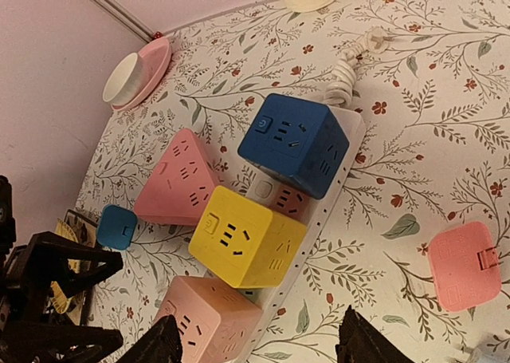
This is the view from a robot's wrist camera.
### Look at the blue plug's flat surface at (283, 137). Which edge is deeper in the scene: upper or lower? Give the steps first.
Normal (right, down, forward): x=-0.52, y=-0.29, z=-0.80
Result: Upper

